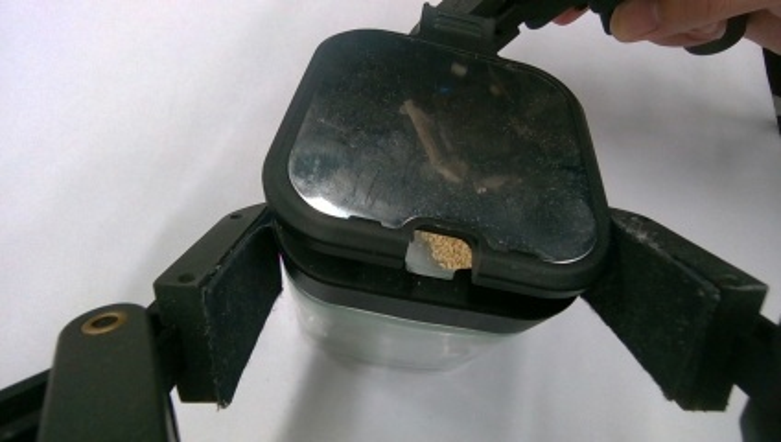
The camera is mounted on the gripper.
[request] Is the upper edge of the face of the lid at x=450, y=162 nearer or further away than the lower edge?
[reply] Further away.
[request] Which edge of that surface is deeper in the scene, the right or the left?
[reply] The right edge.
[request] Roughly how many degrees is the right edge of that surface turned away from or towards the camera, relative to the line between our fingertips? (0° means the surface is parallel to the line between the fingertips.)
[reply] 9 degrees away from the camera.
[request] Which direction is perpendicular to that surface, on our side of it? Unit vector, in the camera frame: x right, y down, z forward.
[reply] [0.16, -0.48, -0.86]
